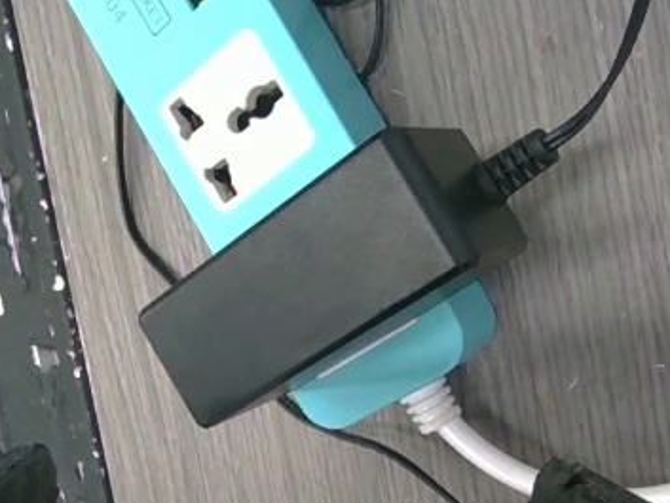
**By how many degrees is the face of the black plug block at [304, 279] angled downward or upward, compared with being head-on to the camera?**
6 degrees down.

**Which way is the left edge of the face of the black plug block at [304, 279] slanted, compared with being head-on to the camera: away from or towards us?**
Away.

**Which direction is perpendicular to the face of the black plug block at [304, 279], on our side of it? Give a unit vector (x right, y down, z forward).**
[-0.41, 0.06, -0.91]

